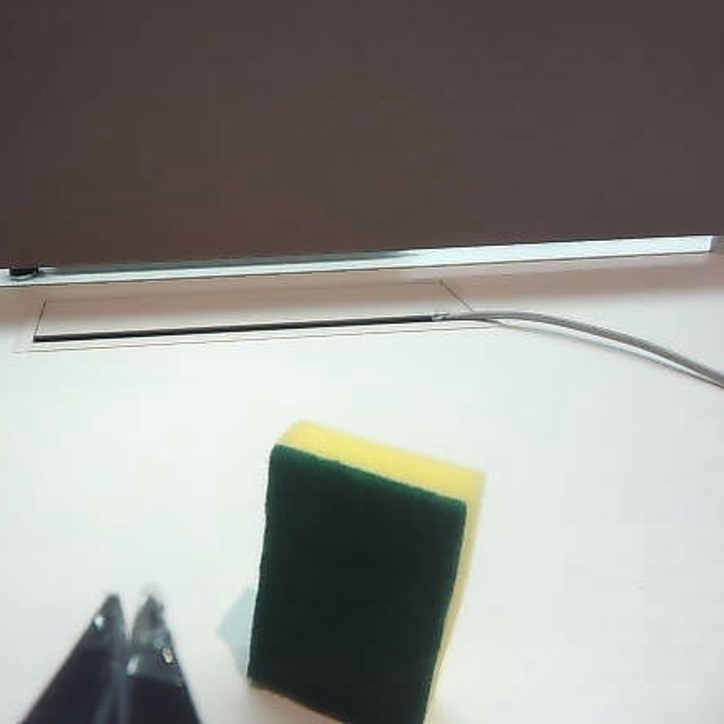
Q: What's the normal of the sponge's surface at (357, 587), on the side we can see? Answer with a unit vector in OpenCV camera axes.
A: (-0.30, 0.26, -0.92)
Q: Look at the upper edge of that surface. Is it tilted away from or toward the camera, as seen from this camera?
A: toward
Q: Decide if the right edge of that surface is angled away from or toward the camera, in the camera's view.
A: toward
